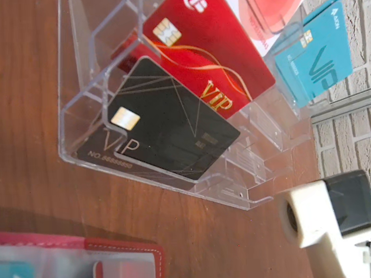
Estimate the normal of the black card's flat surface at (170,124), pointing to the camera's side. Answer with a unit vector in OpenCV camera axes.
x=0.43, y=0.64, z=-0.63
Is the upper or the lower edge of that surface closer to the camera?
upper
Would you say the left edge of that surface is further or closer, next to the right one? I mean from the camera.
closer
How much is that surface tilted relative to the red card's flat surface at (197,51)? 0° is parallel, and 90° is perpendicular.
12°
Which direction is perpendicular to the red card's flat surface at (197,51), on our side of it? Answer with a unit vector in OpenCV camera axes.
x=0.28, y=0.78, z=-0.56
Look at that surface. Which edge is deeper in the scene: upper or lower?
lower
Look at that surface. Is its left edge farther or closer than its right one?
closer
